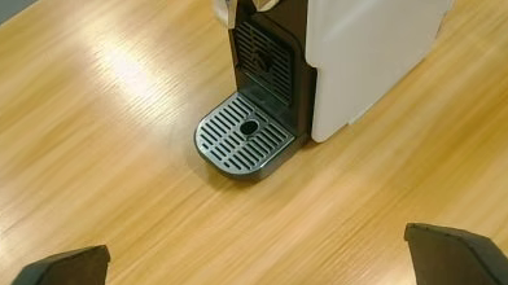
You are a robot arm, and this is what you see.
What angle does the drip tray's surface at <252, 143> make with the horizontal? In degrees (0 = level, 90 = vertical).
1 deg

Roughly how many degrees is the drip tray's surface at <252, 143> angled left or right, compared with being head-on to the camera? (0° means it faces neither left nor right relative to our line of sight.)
5 deg left

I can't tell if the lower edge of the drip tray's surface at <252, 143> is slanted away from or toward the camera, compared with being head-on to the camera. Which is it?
toward

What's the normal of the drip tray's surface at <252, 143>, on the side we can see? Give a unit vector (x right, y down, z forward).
[-0.07, -0.61, -0.79]

